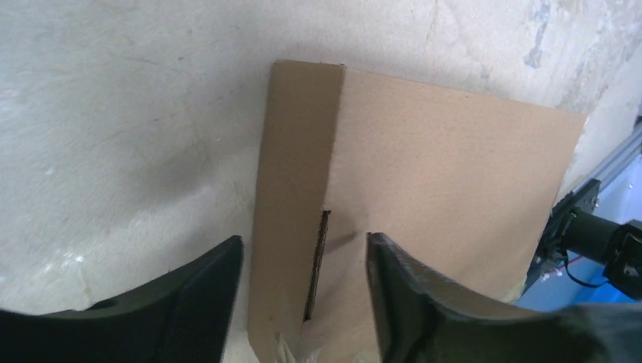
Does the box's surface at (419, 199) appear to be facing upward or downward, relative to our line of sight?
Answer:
down
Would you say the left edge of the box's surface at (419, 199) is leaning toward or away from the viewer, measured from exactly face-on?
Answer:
toward
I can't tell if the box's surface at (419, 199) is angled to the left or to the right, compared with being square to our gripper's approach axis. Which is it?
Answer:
right
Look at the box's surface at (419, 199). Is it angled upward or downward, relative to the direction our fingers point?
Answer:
up
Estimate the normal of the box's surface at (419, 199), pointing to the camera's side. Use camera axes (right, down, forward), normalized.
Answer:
[0.55, 0.32, -0.77]
